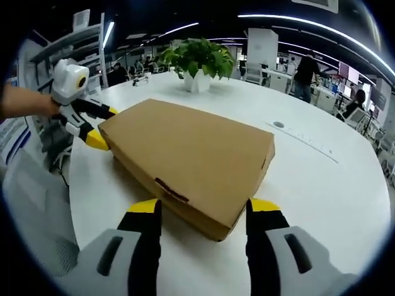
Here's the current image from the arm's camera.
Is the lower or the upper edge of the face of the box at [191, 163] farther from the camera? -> the upper edge
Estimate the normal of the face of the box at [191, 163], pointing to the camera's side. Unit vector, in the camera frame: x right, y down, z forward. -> x=-0.06, y=-0.76, z=-0.65
